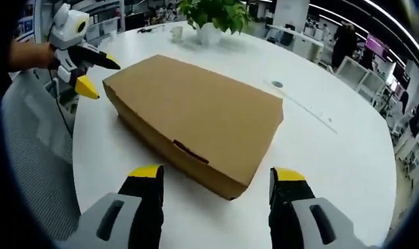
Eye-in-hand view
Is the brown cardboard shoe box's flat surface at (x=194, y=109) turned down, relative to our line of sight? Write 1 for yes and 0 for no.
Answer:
0
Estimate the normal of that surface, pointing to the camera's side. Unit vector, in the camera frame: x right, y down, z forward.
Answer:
(0.01, -0.65, -0.76)
